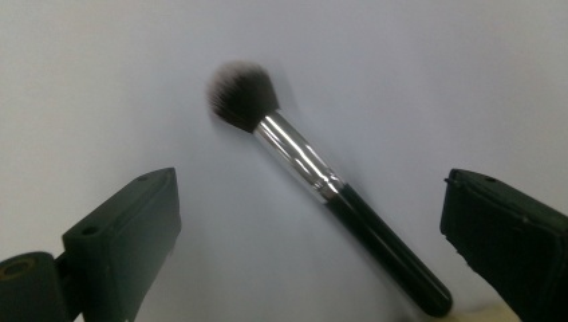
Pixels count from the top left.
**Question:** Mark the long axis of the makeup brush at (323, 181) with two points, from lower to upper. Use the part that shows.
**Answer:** (448, 312) and (217, 70)

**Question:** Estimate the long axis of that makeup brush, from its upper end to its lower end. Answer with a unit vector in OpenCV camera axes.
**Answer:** [0.69, 0.72, -0.02]

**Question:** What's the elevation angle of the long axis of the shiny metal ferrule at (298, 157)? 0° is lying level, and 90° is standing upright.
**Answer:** 4 deg

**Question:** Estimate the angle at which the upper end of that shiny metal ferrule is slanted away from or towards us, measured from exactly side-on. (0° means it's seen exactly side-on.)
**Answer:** 1 deg away

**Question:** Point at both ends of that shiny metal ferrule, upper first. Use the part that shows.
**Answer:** (262, 120) and (335, 195)

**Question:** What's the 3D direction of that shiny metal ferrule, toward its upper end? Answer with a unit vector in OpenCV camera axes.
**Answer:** [-0.70, -0.72, 0.04]

